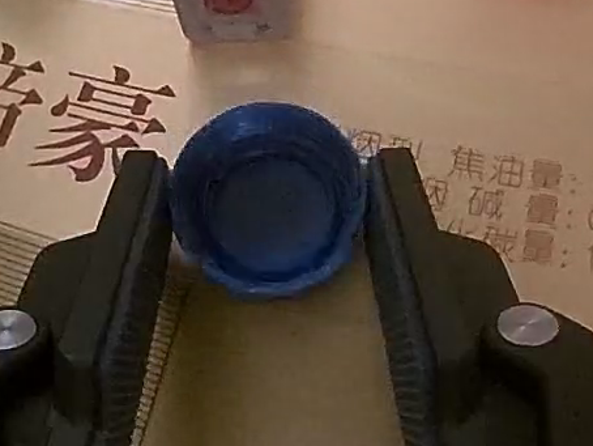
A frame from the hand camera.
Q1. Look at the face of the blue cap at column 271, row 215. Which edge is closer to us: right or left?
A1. right

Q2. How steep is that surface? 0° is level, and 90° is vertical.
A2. 25 degrees

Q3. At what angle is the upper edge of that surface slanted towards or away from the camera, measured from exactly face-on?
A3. 4 degrees towards

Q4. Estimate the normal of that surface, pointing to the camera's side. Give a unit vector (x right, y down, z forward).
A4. (-0.13, 0.08, -0.99)

